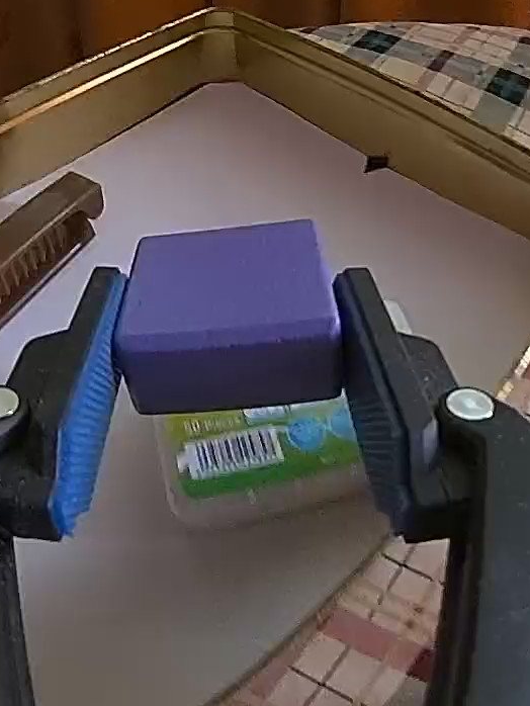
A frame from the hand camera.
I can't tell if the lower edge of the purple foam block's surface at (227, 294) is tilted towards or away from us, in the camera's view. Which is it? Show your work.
Normal (right, down, forward): [-0.08, -0.71, -0.70]
Result: towards us
